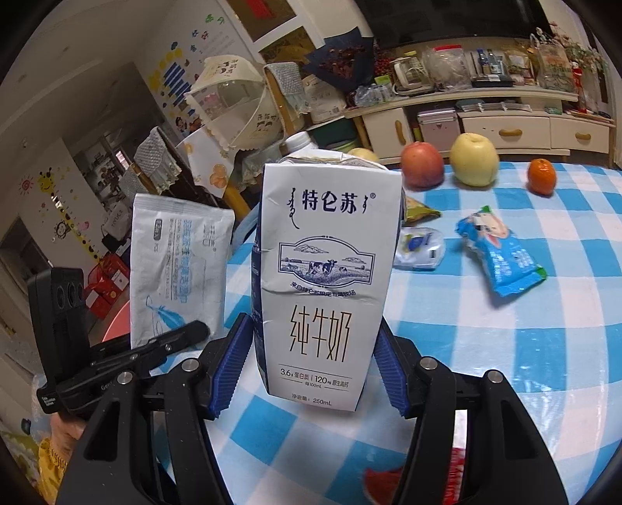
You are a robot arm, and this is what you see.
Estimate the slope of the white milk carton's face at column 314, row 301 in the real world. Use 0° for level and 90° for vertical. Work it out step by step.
Normal (right, down, forward): (-0.16, 0.28, -0.94)
Up: (-0.41, -0.71, -0.57)
Result: 66°
